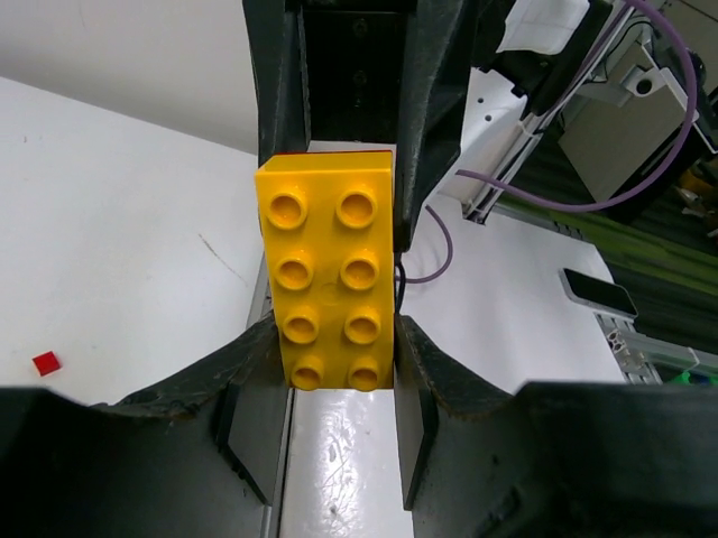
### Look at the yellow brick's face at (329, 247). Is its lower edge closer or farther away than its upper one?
farther away

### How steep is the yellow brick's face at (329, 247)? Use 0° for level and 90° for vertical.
71°

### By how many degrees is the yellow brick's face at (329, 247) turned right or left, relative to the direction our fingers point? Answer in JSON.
{"direction": "left", "degrees": 1}

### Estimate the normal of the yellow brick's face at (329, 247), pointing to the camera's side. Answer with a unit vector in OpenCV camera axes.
[-0.03, 0.41, -0.91]

